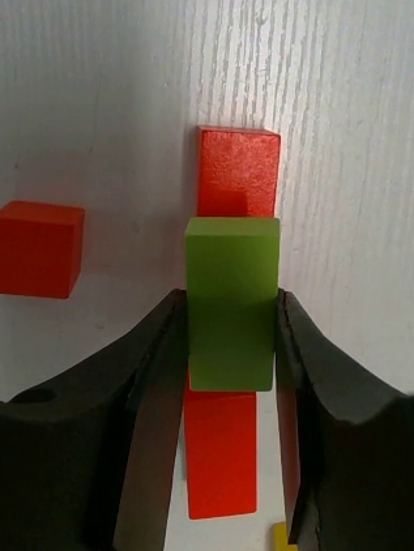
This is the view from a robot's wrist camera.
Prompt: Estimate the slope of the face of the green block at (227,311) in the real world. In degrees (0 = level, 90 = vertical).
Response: 8 deg

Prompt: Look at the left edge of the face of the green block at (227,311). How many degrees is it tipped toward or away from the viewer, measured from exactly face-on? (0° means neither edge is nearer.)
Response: away by 1 deg

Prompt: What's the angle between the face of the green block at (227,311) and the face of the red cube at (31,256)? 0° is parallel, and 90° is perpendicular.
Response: 12 deg

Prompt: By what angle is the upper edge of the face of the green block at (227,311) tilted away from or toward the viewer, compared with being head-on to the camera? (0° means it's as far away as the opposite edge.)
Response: toward by 28 deg

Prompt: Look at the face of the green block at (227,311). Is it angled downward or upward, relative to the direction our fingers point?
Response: up

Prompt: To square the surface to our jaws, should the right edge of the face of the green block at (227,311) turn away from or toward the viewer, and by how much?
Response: turn it toward the viewer by 2 deg

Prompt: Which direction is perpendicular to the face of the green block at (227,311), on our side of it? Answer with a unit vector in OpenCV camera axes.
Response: (-0.06, 0.40, -0.91)

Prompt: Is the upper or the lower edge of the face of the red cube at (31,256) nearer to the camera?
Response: upper

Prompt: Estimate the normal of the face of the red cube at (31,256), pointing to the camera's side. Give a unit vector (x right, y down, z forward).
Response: (0.12, 0.32, -0.94)

